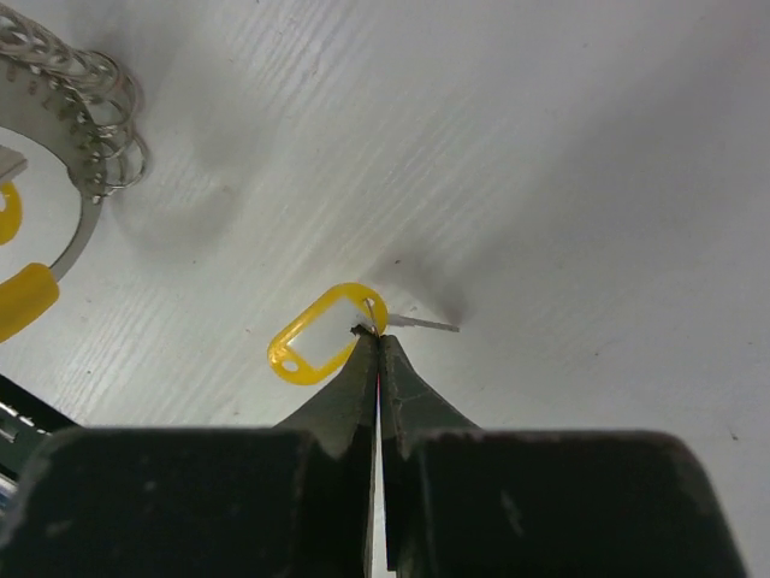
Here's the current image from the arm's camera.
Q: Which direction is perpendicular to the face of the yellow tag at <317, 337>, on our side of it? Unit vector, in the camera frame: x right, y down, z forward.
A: [-0.11, 0.34, -0.93]
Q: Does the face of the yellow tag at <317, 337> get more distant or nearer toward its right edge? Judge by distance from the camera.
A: Nearer
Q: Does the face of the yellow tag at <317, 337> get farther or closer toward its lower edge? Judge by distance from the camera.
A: Farther
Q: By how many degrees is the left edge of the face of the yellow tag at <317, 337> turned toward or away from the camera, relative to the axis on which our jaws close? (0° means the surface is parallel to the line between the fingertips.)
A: 7 deg away
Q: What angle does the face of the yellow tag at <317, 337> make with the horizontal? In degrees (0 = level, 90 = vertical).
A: 2 deg
